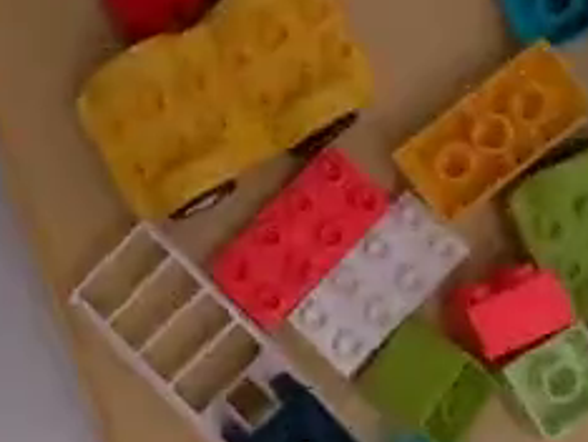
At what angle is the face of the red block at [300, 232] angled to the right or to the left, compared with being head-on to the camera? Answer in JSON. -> {"direction": "right", "degrees": 7}
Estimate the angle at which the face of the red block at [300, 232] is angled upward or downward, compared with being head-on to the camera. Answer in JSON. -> {"direction": "up", "degrees": 8}
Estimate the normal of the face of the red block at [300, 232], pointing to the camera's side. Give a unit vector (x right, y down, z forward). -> x=0.11, y=-0.14, z=-0.98
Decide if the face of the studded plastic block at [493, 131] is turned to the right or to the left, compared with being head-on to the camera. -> right
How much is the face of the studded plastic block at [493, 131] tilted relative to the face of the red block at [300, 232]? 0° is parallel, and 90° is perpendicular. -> 3 degrees
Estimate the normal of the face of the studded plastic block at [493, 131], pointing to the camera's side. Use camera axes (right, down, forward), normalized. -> x=0.11, y=-0.10, z=-0.99
